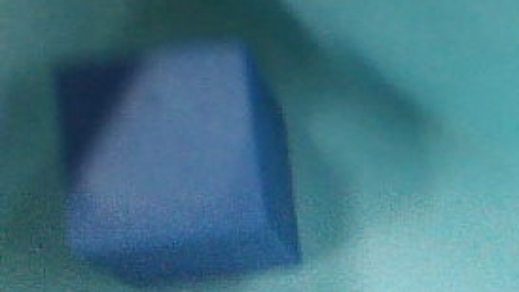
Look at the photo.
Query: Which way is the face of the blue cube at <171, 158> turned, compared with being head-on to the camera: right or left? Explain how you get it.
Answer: Normal (right, down, forward): [-0.21, -0.30, -0.93]
Result: left
